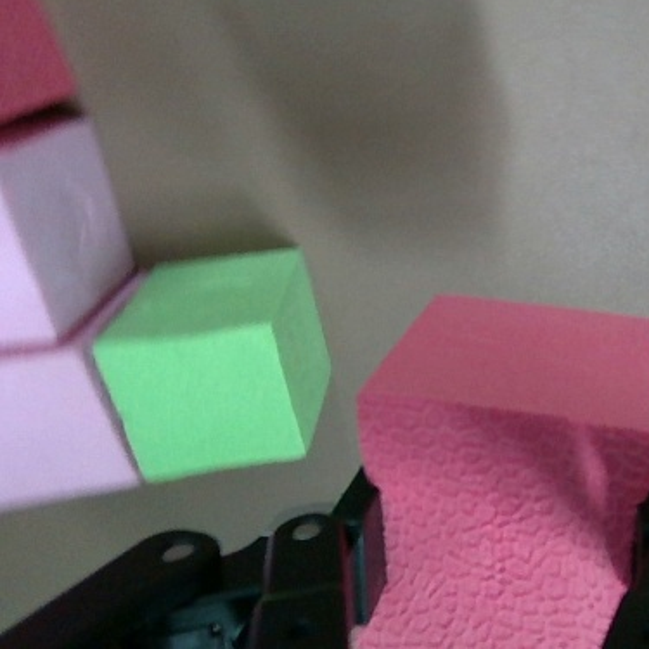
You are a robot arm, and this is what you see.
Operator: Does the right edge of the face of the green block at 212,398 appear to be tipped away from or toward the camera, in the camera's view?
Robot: Toward the camera
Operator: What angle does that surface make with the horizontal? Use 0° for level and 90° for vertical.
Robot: 0°
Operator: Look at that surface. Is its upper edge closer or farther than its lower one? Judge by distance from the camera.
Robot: Closer
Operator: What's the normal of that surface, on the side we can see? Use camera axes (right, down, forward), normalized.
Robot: (-0.16, 0.49, -0.86)
